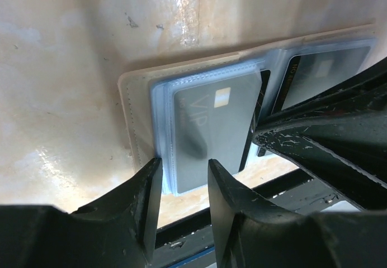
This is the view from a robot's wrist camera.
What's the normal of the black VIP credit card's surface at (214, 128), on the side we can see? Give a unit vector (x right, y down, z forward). [0.36, 0.64, -0.68]
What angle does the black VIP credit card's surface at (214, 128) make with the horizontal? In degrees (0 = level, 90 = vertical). 2°
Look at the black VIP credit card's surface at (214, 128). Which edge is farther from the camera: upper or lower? lower
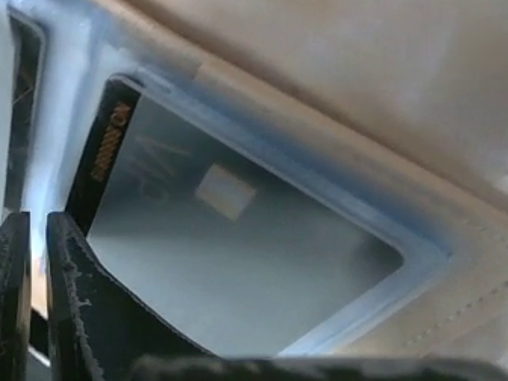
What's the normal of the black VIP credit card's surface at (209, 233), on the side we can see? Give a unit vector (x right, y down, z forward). [-0.38, 0.66, -0.64]
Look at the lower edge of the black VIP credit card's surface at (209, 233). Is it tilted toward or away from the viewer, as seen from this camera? away
